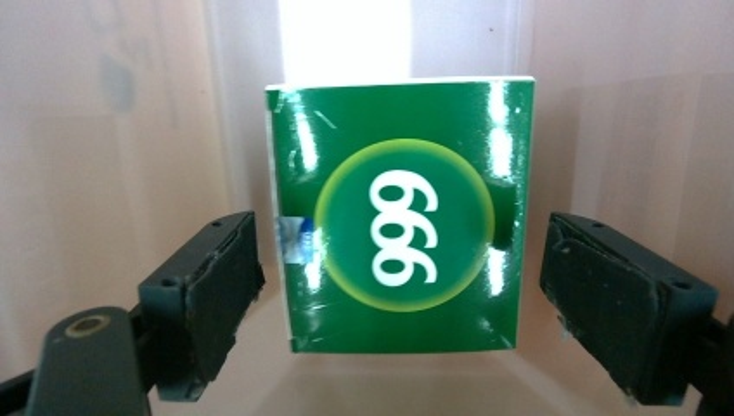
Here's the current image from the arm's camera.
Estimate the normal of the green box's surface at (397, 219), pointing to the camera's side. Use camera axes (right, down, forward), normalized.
x=-0.03, y=0.24, z=-0.97
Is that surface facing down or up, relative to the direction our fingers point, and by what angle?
4 degrees up
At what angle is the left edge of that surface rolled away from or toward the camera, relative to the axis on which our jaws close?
2 degrees away from the camera
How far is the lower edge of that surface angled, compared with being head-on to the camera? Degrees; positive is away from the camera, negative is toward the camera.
16
